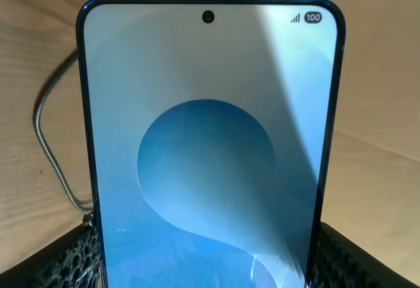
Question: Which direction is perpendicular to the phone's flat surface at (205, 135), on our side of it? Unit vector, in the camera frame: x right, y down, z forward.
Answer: [-0.02, 0.24, -0.97]

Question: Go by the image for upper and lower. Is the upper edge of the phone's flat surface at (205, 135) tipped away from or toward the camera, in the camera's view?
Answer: Toward the camera

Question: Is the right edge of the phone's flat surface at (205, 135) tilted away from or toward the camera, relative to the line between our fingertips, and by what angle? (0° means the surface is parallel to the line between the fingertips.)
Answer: 1 deg toward the camera

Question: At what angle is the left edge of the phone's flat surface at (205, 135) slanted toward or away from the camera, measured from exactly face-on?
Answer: 2 deg away from the camera

